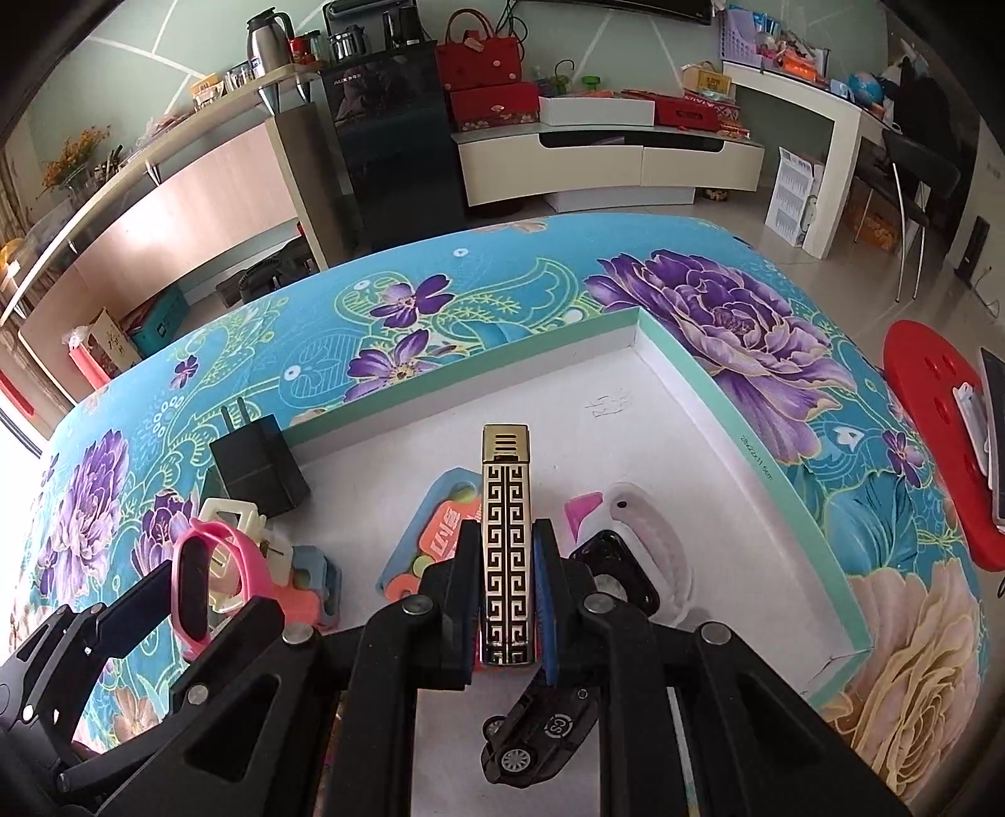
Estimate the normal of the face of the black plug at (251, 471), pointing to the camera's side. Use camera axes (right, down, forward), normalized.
x=0.16, y=0.04, z=-0.99
